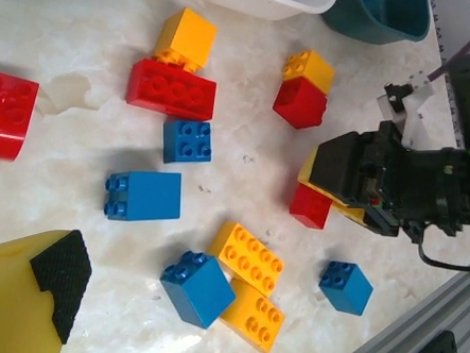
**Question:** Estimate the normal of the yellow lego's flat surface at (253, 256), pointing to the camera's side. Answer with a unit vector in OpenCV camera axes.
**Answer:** x=0.58, y=-0.04, z=-0.82

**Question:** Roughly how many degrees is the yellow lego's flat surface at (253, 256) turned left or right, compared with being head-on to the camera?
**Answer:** right by 38°

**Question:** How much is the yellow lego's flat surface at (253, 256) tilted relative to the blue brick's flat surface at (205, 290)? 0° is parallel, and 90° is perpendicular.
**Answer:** 2°

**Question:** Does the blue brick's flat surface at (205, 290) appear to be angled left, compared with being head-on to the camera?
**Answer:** no

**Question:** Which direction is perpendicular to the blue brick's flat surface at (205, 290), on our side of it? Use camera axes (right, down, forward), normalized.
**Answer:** x=0.60, y=-0.04, z=-0.80

